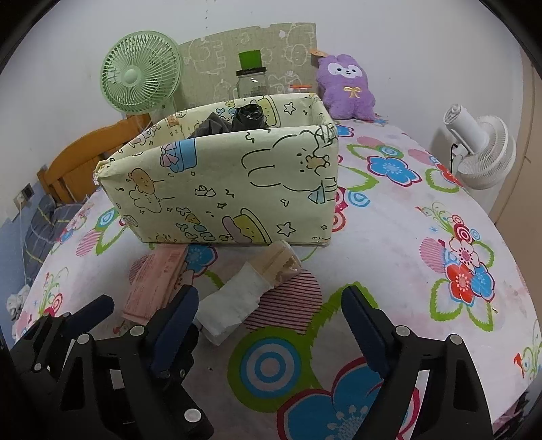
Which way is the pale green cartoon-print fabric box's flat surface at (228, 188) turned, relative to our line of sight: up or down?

down

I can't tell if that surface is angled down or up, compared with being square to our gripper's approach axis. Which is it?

down

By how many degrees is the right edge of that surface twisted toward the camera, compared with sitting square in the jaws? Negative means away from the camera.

5

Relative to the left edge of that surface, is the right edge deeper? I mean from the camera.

no

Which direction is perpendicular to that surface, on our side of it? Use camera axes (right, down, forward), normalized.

(-0.09, 0.68, -0.73)

